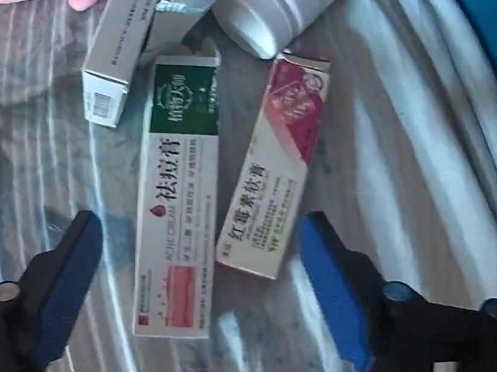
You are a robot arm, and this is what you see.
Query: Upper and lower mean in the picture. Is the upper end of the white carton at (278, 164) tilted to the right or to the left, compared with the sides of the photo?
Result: To the right.
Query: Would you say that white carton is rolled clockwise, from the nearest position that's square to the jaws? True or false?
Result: True.
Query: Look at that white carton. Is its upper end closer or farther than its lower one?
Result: Farther.
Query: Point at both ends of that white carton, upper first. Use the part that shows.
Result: (306, 55) and (244, 270)
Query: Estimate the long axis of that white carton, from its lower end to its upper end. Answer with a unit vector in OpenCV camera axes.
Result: [0.29, -0.94, 0.15]
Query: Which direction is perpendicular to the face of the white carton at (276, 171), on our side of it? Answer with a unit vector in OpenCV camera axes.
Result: [0.07, -0.14, -0.99]
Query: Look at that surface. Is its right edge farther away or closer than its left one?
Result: Farther away.
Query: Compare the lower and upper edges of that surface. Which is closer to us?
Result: The lower edge.
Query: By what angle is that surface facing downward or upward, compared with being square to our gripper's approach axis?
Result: 33° upward.
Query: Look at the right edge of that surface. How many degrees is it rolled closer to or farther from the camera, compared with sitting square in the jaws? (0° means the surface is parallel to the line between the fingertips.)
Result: 3° closer to the camera.
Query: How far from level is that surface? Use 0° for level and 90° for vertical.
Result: 2°.
